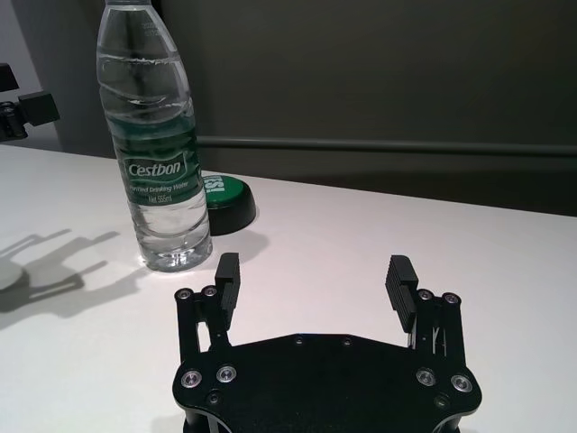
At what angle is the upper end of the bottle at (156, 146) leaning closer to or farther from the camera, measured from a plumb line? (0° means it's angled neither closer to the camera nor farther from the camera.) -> Farther by 1°.
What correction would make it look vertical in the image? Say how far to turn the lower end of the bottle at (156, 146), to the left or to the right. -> Turn it left by 11°.
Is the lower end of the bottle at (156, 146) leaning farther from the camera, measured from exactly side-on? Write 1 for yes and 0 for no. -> 1
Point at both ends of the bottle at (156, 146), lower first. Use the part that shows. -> (181, 269) and (127, 0)
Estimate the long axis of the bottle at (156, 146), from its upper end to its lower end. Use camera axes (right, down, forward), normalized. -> (0.01, 0.87, 0.49)
